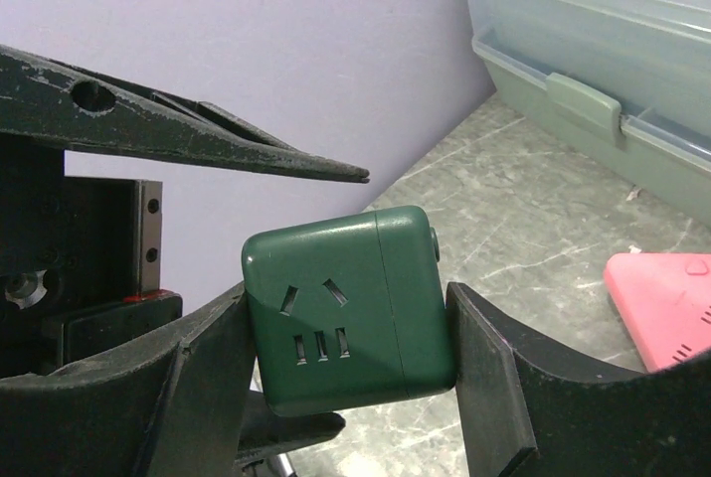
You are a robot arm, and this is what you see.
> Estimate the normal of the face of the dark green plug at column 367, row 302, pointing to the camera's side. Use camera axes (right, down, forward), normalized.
[-0.14, -0.06, -0.99]
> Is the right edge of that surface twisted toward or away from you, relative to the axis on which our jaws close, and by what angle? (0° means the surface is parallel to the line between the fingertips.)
toward by 5 degrees
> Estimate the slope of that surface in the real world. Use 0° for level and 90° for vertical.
37 degrees
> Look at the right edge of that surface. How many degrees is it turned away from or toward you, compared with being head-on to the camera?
toward by 7 degrees
